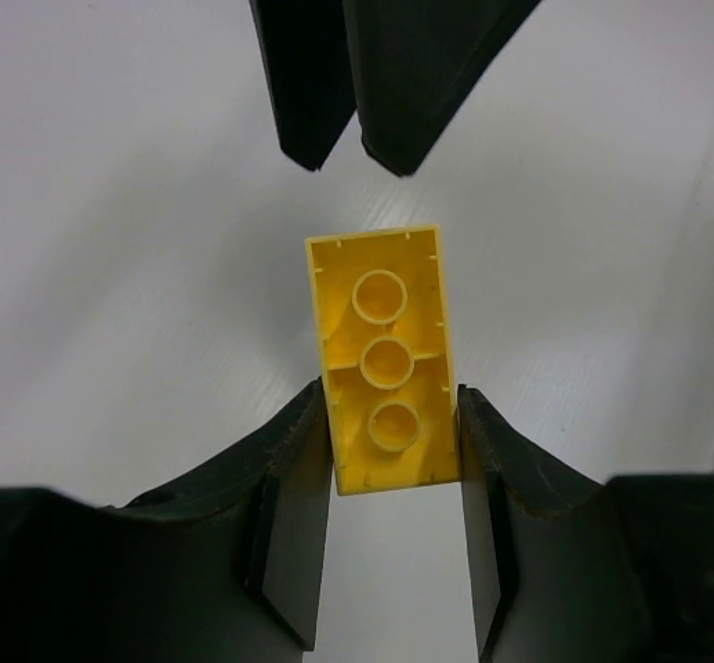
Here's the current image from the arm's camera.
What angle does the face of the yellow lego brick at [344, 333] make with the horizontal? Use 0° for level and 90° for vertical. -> 18°
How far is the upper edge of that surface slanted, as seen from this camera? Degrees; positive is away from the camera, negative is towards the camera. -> -3
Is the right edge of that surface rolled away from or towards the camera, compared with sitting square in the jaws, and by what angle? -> 5° away
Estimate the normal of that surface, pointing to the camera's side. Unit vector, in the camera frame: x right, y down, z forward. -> x=-0.03, y=0.05, z=-1.00
